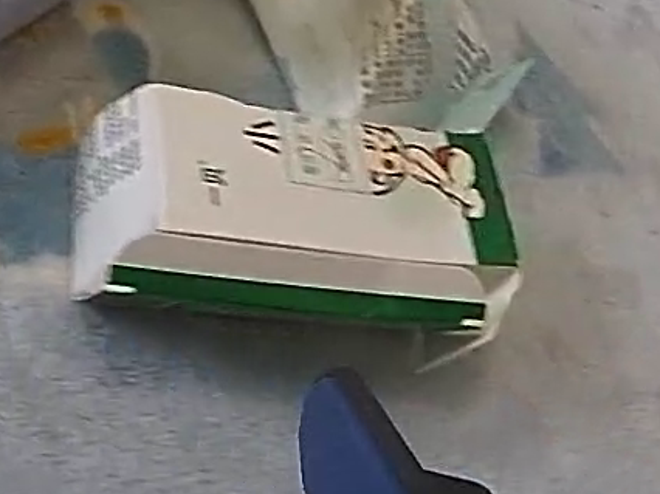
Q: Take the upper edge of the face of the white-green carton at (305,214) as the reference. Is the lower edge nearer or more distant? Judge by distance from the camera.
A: Nearer.
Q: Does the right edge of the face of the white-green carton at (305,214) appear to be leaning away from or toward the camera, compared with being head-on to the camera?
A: Away.
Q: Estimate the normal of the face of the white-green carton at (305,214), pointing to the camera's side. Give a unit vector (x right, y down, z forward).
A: x=0.39, y=-0.54, z=-0.74
